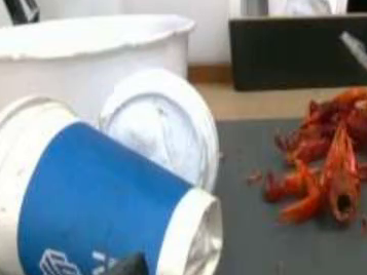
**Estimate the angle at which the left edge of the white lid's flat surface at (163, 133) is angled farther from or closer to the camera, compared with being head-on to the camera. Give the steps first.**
Normal (right, down, forward): (-0.06, -0.02, -1.00)
Result: Farther by 6 deg.

